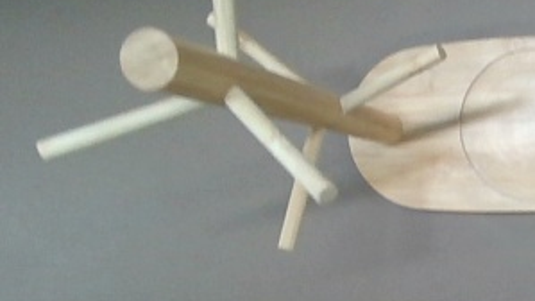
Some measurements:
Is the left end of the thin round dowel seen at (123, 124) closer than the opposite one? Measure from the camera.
no
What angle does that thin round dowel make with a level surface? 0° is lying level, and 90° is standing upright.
15°
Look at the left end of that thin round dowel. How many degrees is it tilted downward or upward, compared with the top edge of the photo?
downward by 19°
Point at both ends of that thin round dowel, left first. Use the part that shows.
(40, 152) and (198, 99)
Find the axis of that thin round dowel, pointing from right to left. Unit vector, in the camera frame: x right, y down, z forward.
(-0.91, 0.37, 0.16)
